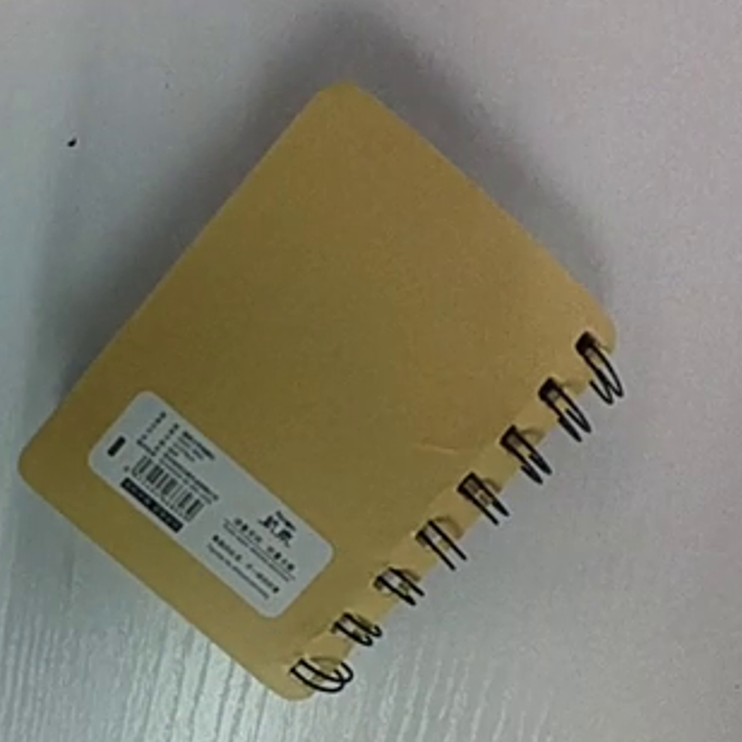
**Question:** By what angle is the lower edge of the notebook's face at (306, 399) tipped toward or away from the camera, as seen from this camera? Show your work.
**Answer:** Normal (right, down, forward): x=0.13, y=0.03, z=-0.99
Result: Away by 4 degrees.

